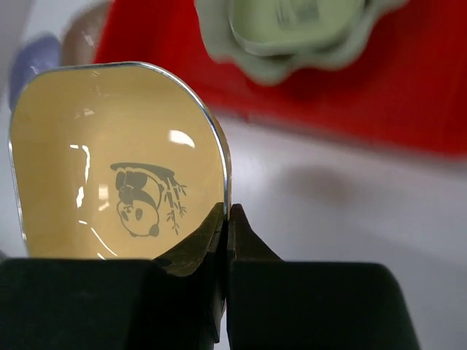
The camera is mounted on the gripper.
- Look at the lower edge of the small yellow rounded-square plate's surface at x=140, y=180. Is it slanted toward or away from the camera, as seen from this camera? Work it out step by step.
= Normal (right, down, forward): (-0.35, 0.15, -0.92)
Result: Away from the camera
